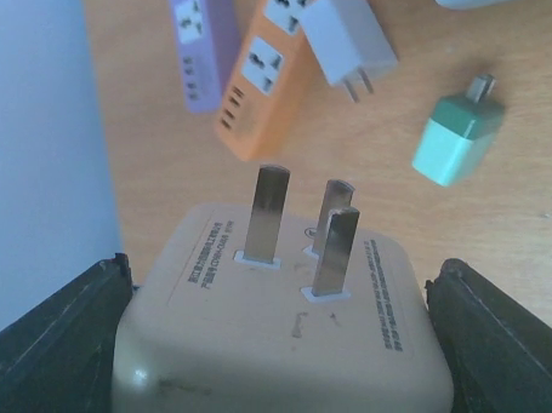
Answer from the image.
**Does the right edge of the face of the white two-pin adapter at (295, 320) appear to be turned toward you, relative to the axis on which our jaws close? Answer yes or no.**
No.

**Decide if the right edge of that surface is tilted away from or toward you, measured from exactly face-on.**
Away from me.

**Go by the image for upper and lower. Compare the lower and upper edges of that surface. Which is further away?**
The upper edge.

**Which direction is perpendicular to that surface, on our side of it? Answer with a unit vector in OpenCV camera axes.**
x=0.16, y=-0.88, z=-0.45

